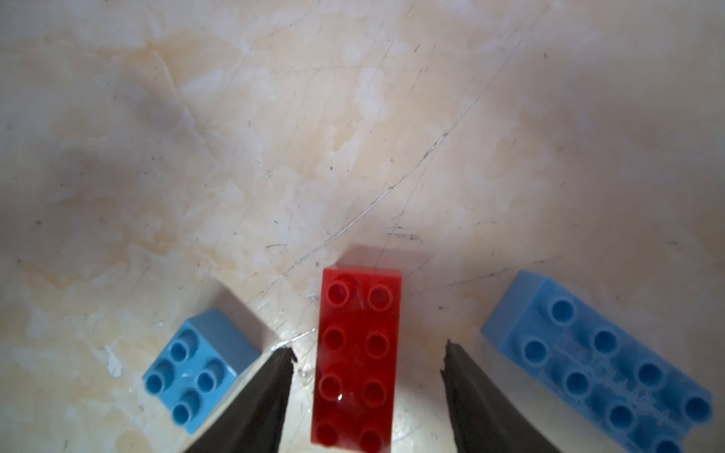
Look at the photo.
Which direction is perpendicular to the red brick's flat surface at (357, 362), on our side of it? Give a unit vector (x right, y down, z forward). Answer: [-0.10, -0.06, -0.99]
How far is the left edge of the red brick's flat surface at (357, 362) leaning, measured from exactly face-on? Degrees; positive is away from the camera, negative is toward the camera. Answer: 7
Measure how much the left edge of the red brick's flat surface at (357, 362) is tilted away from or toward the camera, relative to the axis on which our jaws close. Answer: away by 5°
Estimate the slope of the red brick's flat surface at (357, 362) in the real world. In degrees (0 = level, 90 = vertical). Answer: 1°
